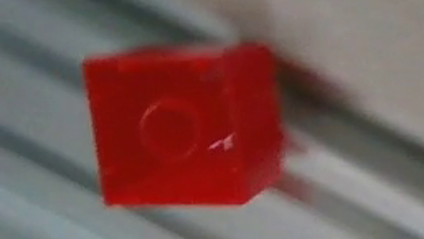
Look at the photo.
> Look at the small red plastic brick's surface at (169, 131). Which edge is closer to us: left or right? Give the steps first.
Normal (right, down, forward): (-0.49, 0.28, -0.82)
Result: right
